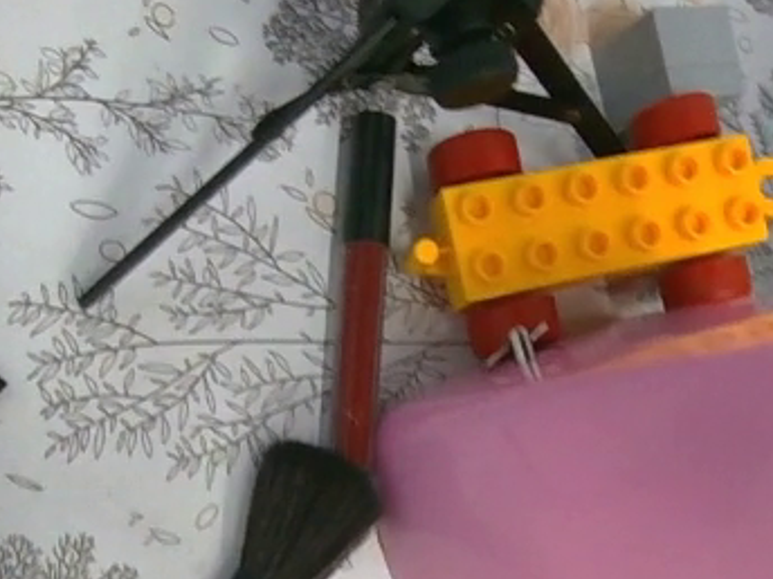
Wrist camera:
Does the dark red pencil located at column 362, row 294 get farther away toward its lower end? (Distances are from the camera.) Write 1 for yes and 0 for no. 0
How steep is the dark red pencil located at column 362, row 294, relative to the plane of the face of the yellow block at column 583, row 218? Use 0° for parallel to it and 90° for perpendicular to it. 6°.
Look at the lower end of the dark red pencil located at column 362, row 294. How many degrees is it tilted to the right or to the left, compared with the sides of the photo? To the left by 3°.
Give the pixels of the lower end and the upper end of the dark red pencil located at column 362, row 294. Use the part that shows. column 353, row 465 and column 371, row 112
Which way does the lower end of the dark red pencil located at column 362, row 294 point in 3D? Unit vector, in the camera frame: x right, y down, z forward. [-0.05, 0.96, -0.29]
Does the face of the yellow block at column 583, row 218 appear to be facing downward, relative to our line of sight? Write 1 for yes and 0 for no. 0
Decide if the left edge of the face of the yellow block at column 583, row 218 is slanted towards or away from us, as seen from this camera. Towards us.
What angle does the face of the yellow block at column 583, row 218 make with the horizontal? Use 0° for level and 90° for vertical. 16°.
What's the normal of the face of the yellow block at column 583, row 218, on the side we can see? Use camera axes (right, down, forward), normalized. [0.14, -0.18, -0.97]
